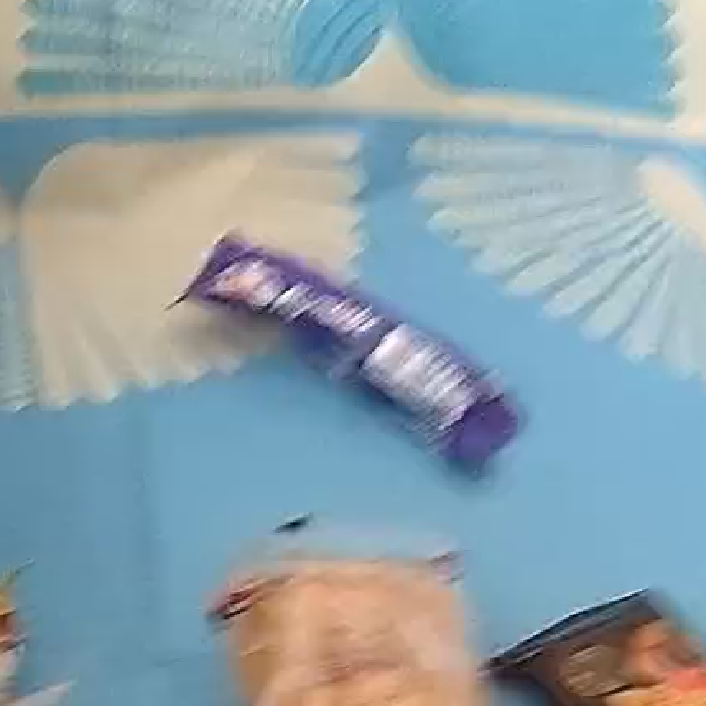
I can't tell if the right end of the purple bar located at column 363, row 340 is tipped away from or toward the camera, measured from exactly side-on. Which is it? Toward the camera.
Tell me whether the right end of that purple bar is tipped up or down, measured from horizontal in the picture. Down.
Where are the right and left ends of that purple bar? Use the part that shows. column 509, row 444 and column 214, row 243
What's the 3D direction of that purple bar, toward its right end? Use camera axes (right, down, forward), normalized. x=0.78, y=0.53, z=-0.34
